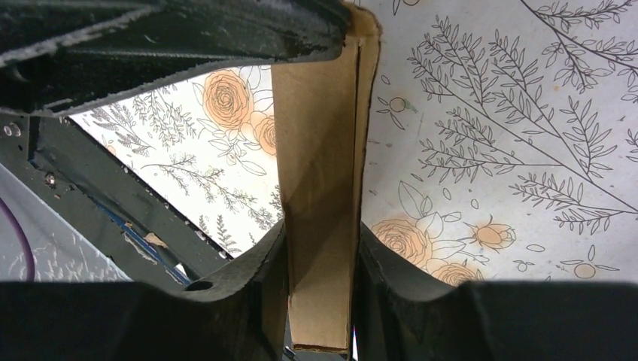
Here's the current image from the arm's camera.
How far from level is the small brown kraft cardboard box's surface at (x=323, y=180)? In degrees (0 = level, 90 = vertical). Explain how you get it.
Normal (right, down, forward): [-0.17, 0.42, -0.89]
Up: [-0.38, 0.34, -0.86]
Result: 13 deg
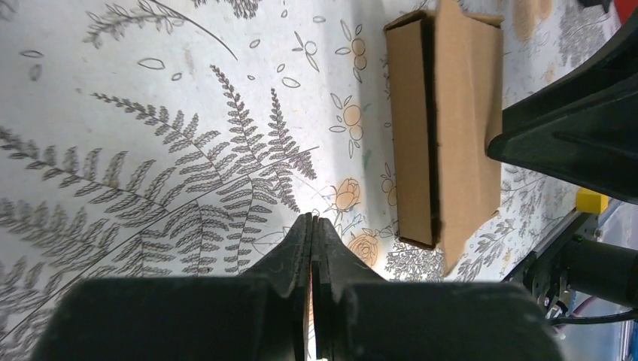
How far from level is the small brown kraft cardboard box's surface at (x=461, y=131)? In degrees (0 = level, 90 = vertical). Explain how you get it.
Normal (right, down, forward): [0.67, 0.07, -0.73]
Up: [0.57, 0.11, -0.81]
Result: 8 deg
